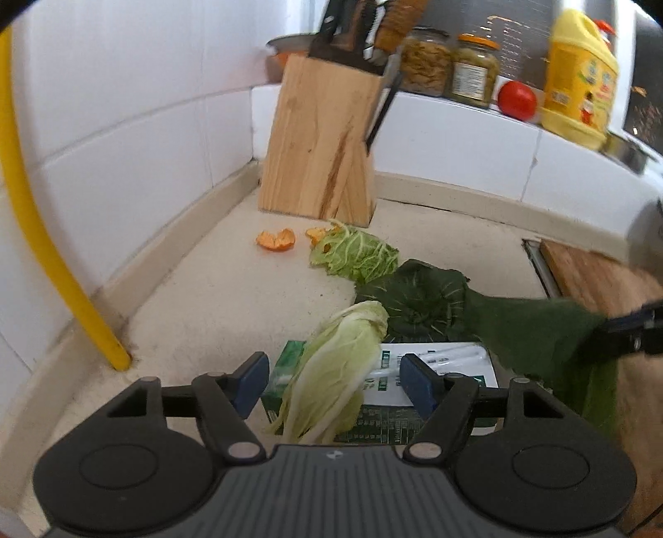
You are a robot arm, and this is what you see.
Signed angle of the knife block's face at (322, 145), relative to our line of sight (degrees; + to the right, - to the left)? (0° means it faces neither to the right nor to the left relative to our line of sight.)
-17
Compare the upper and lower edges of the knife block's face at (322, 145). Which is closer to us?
Upper
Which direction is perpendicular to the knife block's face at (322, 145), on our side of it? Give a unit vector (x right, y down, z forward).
[-0.25, 0.58, -0.77]
